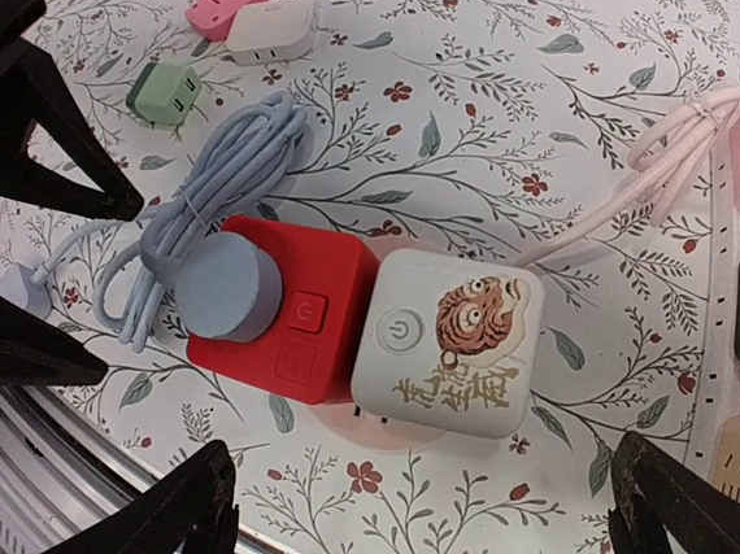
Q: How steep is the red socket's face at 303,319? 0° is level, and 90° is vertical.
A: 3°
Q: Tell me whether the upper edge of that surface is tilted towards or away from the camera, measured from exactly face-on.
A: away
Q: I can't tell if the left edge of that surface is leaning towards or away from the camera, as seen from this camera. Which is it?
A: away
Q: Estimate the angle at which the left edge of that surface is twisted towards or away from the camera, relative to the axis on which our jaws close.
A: 6° away
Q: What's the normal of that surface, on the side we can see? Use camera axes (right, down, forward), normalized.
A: x=-0.22, y=-0.24, z=-0.95
